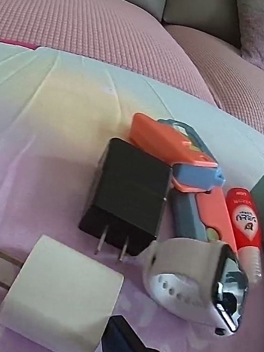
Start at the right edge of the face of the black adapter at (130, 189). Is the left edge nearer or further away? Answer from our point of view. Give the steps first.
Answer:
Normal (right, down, forward): (0.40, -0.56, -0.73)
Result: nearer
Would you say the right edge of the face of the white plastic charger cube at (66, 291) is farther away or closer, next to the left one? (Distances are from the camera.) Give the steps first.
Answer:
Normal (right, down, forward): (0.41, -0.56, -0.72)
Result: farther away
